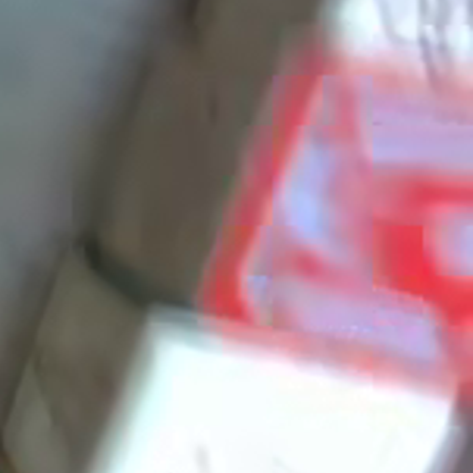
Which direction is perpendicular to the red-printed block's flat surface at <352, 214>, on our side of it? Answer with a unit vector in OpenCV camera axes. (0.39, 0.23, -0.89)
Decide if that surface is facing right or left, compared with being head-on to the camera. right
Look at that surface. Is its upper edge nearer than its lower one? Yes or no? yes
